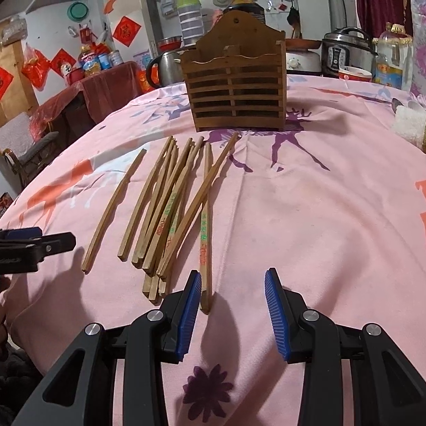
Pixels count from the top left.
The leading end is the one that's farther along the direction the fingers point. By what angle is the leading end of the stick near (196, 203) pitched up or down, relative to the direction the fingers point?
Up by 36°

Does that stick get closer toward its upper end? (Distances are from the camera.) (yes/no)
No

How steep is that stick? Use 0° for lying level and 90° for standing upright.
1°

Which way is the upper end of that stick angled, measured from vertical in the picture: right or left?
Right

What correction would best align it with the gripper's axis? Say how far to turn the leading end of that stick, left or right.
Turn it left by 19°

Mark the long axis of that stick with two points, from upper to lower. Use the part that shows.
(236, 132) and (159, 276)

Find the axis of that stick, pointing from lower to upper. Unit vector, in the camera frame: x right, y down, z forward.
(0.32, -0.72, 0.61)

